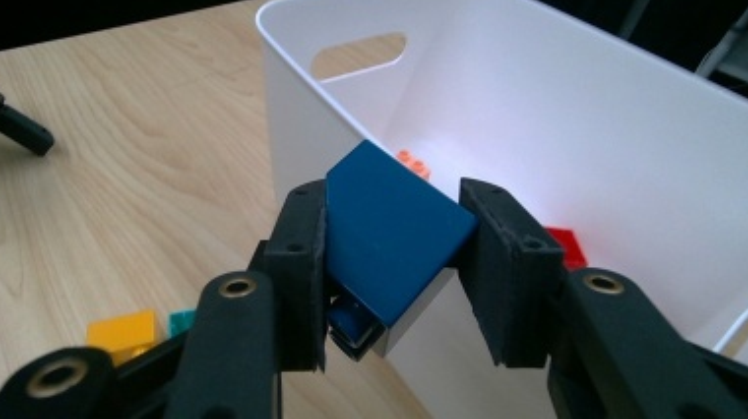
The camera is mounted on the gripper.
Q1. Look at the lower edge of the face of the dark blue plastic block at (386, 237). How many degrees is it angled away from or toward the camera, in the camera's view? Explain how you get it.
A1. Normal (right, down, forward): [-0.03, -0.49, -0.87]
Result: 25 degrees toward

